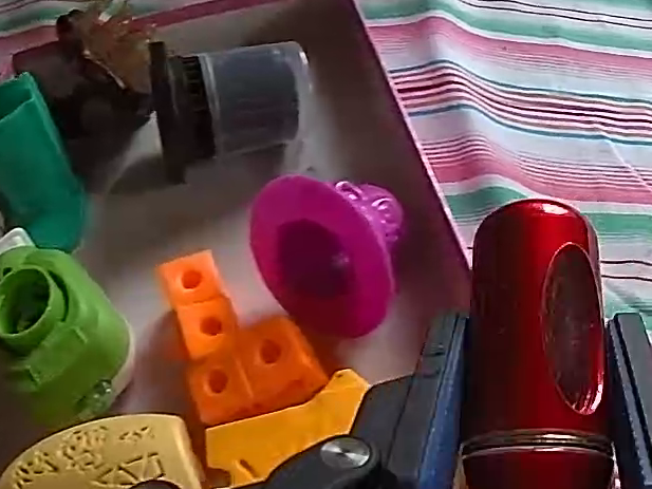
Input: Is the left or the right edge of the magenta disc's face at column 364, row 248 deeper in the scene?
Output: Left
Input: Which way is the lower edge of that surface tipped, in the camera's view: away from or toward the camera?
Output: Away
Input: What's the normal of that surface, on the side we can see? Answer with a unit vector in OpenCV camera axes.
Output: (-0.58, 0.39, -0.72)
